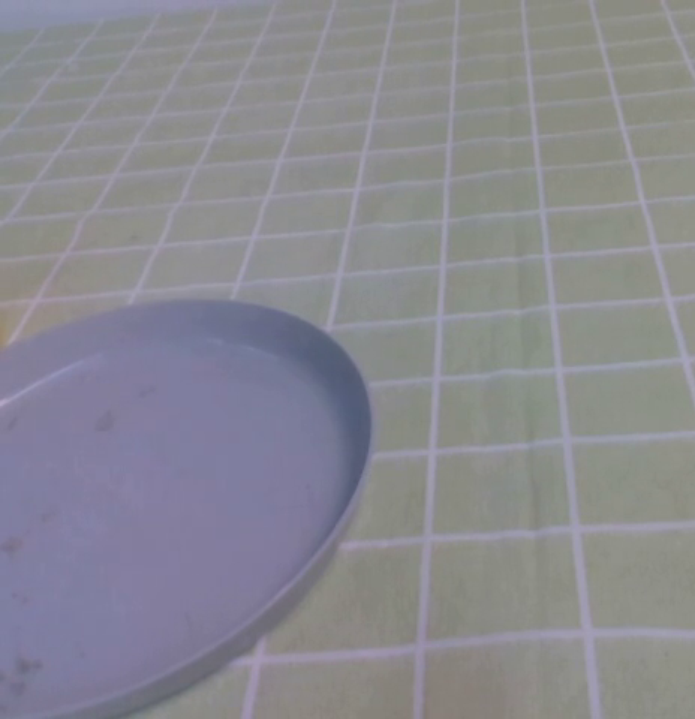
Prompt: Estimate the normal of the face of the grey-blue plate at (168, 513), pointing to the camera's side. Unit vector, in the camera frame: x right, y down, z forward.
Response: (-0.17, -0.76, -0.63)

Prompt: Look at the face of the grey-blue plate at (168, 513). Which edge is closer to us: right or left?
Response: Right.

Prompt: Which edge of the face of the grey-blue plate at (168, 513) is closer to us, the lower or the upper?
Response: Lower.

